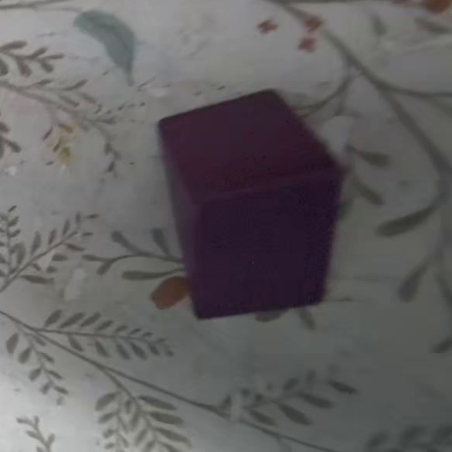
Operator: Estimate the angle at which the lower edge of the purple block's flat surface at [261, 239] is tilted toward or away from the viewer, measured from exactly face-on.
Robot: Away from the viewer by 41°.
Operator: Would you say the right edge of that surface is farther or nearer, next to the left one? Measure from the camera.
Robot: Farther.
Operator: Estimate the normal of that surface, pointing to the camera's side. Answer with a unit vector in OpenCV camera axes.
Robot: (0.28, 0.61, -0.74)
